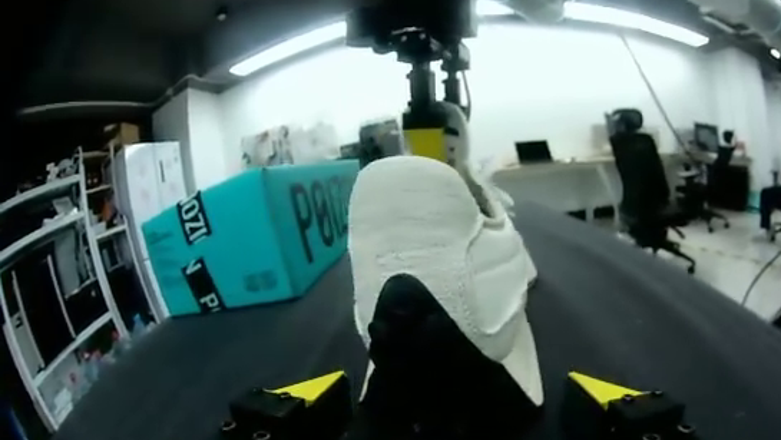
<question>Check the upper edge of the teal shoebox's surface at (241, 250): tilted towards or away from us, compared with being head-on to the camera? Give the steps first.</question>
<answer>Normal (right, down, forward): x=-0.15, y=0.20, z=-0.97
Result: Towards</answer>
